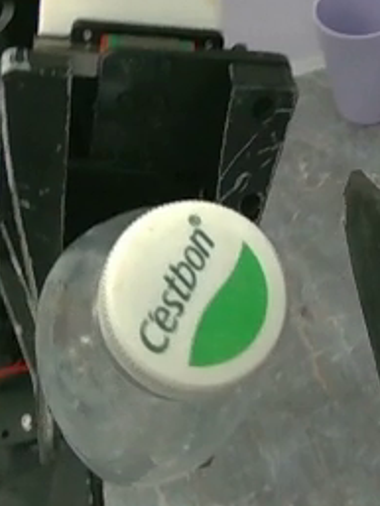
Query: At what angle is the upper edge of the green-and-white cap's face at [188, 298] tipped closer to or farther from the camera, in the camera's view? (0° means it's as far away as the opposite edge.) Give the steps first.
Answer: Normal (right, down, forward): (0.14, -0.18, -0.97)
Result: Farther by 7 deg.
